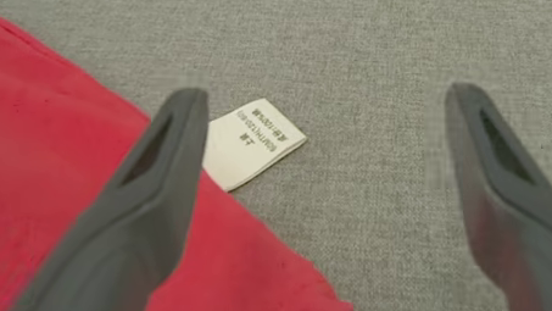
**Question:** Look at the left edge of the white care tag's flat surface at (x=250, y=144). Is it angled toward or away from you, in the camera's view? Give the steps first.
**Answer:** Normal (right, down, forward): (-0.13, -0.62, -0.78)
Result: Away

